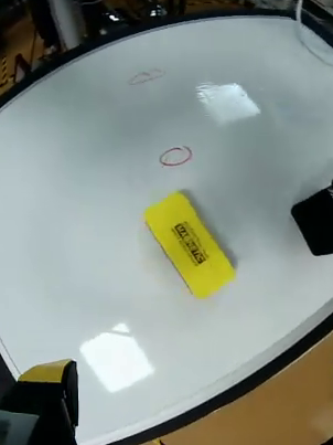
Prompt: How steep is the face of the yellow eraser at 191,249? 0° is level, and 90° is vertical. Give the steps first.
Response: Normal (right, down, forward): x=-0.07, y=-0.20, z=-0.98
Up: x=-0.04, y=-0.22, z=-0.97
Result: 2°

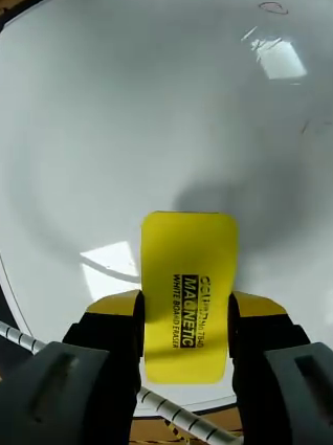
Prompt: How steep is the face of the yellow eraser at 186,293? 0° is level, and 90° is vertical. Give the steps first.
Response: Normal (right, down, forward): x=-0.08, y=-0.02, z=-1.00
Up: x=-0.08, y=0.08, z=-0.99
Result: 6°

